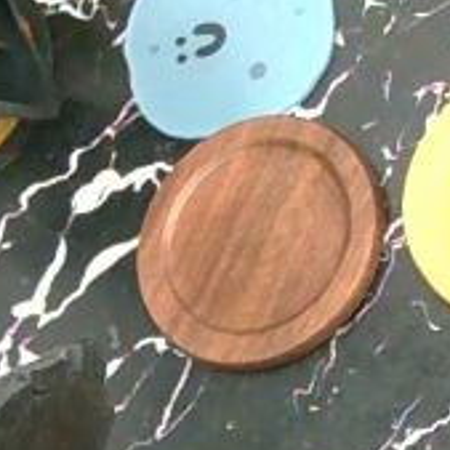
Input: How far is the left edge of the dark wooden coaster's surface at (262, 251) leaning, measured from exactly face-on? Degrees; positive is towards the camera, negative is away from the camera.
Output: -29
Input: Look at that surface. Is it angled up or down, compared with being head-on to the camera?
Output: Up.
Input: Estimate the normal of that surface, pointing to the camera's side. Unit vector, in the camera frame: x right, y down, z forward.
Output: x=-0.48, y=-0.35, z=-0.81
